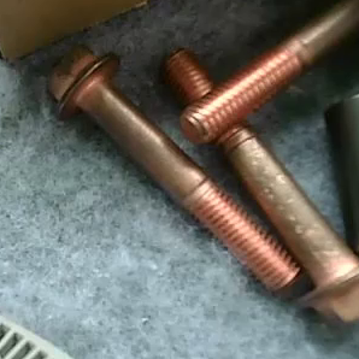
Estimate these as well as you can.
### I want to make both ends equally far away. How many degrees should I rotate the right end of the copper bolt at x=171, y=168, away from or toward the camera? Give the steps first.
Ends: right x=291, y=283; left x=60, y=62
Axis, left to right (right, down, forward): [0.70, 0.71, -0.04]
Result: turn it 4° away from the camera

